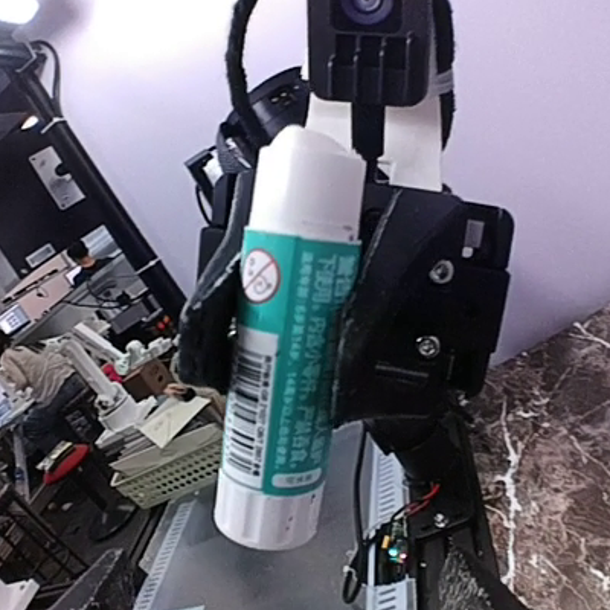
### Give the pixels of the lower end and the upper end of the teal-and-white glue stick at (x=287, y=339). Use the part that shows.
(x=265, y=550) and (x=309, y=128)

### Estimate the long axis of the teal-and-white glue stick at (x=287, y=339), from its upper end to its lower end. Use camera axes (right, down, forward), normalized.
x=-0.11, y=0.99, z=0.12

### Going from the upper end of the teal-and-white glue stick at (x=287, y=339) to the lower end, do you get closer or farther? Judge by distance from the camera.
farther

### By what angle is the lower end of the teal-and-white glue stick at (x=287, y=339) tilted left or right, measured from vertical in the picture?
left by 6°

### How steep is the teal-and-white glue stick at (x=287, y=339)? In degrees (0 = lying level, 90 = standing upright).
51°

